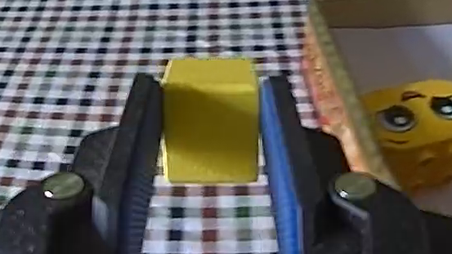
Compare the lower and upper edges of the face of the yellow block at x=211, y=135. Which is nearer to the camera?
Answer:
Upper
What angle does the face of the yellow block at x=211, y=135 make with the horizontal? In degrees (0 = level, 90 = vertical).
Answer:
73°
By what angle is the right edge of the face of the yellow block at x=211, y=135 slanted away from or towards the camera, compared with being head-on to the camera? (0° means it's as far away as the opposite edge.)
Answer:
Towards by 3°
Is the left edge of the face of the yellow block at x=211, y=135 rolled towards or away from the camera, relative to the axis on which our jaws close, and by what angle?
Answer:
Away by 4°
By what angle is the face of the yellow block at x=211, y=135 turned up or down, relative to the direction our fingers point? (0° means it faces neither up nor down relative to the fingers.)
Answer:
Up by 5°
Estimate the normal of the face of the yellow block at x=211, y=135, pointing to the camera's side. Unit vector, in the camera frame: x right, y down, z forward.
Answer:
(-0.02, 0.48, -0.88)
